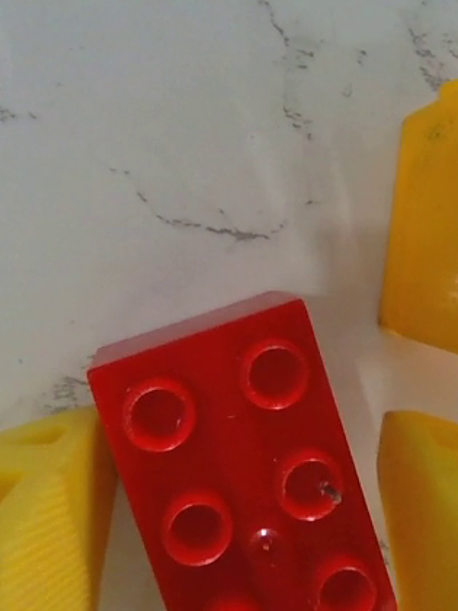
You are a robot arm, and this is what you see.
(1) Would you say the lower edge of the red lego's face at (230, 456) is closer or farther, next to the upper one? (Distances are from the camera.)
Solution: Farther.
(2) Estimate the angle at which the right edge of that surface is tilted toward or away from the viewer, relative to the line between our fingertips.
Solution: Away by 7°.
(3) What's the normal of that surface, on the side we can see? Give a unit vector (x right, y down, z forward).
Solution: x=0.09, y=0.10, z=-0.99
